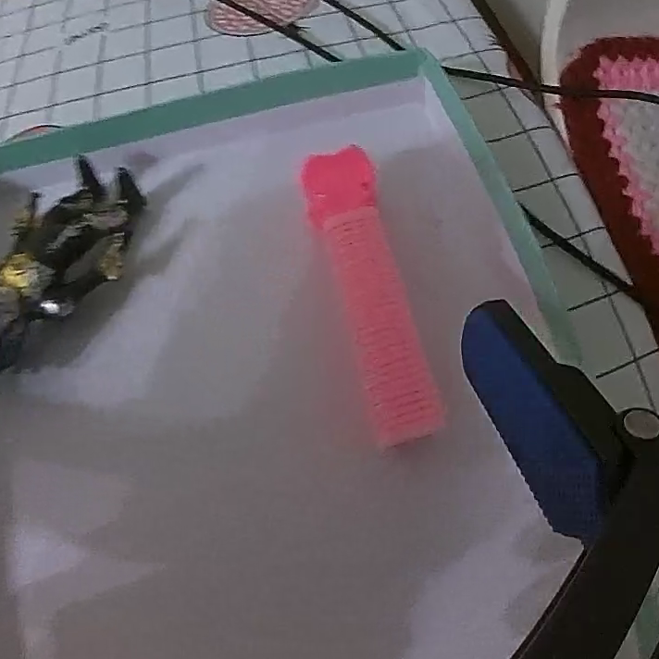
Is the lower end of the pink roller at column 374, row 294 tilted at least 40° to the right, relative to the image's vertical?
nope
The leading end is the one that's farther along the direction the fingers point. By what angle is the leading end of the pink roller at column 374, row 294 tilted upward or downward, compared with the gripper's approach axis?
up by 33°
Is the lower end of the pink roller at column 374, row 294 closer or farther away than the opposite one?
closer
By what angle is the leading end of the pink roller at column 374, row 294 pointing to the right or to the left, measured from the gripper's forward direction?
left by 8°
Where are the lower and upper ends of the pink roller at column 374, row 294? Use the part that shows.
column 413, row 440 and column 329, row 149
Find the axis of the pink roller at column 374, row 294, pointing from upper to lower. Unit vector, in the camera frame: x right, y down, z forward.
(0.22, 0.91, -0.35)
